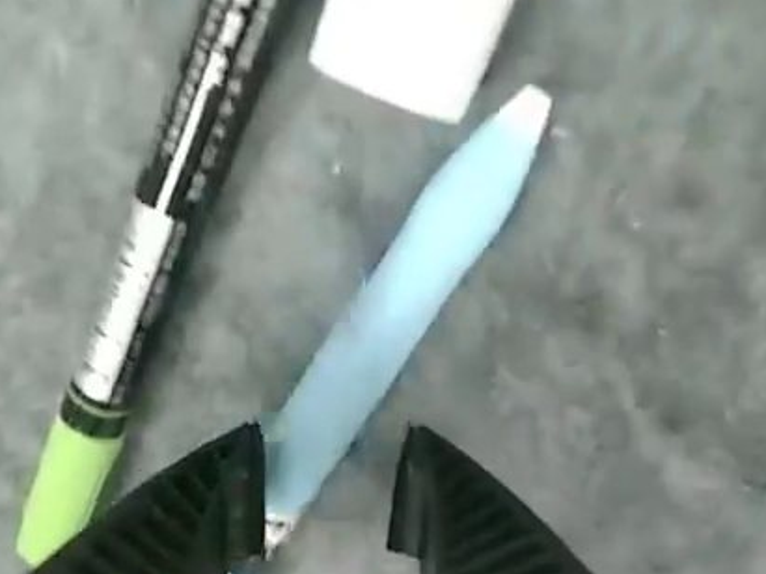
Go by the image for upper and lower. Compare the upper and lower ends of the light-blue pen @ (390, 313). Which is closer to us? upper
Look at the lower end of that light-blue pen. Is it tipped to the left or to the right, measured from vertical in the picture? left
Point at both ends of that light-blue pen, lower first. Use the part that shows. (244, 530) and (542, 90)
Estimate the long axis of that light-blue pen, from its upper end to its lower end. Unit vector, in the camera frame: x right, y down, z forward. x=-0.53, y=0.80, z=0.28
